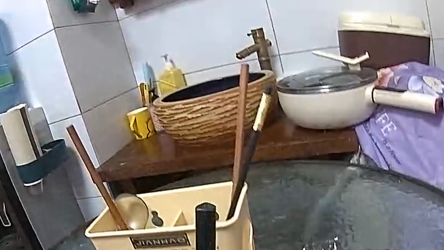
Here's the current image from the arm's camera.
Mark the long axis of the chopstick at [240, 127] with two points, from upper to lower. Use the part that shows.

[245, 62] and [234, 192]

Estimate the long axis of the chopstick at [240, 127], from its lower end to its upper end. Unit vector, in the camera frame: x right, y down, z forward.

[0.08, -0.98, 0.17]

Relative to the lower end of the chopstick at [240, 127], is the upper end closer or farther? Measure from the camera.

farther

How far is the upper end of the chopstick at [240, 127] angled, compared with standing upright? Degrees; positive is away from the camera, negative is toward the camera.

25

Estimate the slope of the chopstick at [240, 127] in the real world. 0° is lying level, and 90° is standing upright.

60 degrees

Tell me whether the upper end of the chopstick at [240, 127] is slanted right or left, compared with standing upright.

right

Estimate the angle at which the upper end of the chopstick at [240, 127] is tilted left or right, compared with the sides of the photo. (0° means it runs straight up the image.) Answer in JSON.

{"direction": "right", "degrees": 5}

